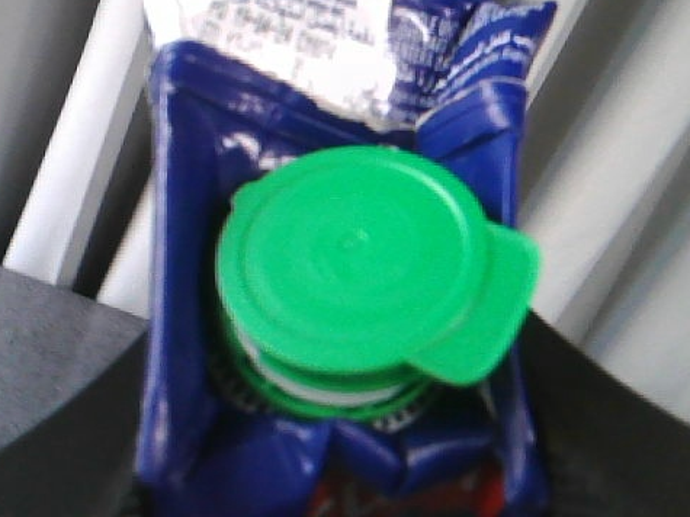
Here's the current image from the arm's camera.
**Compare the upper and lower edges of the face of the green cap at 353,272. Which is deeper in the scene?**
Upper.

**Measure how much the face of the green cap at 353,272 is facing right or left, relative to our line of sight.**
Left by 4 degrees.

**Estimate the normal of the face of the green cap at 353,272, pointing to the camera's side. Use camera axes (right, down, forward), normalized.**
x=-0.08, y=-0.40, z=-0.91

